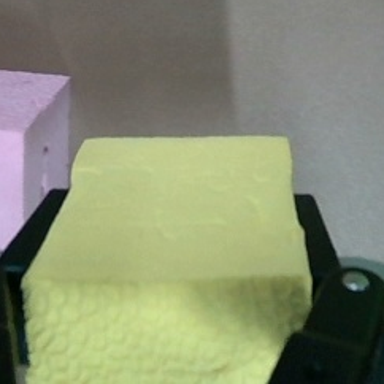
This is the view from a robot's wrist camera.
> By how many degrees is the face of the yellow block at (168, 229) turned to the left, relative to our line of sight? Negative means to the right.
3
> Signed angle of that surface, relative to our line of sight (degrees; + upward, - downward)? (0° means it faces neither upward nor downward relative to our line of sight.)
58
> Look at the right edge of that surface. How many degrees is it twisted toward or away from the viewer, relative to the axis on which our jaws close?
Away by 1 deg.
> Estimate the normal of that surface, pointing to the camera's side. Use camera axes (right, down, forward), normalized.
(-0.01, -0.87, -0.49)
